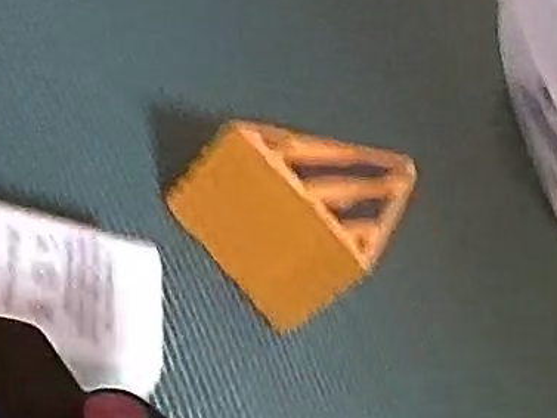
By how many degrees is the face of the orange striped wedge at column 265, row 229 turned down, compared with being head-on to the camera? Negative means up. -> 33
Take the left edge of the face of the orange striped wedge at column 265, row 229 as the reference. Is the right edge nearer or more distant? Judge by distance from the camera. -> nearer
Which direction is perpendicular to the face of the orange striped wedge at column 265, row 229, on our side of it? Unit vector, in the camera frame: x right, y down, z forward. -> x=-0.39, y=0.49, z=-0.78
